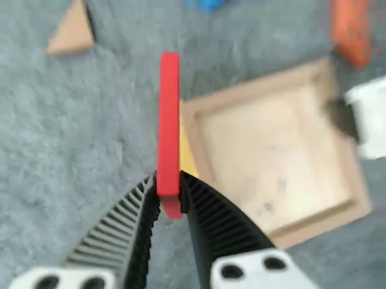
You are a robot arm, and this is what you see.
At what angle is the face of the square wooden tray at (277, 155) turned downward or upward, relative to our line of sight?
8° downward
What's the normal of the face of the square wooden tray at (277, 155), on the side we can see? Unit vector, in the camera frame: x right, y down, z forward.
x=0.01, y=0.09, z=-1.00
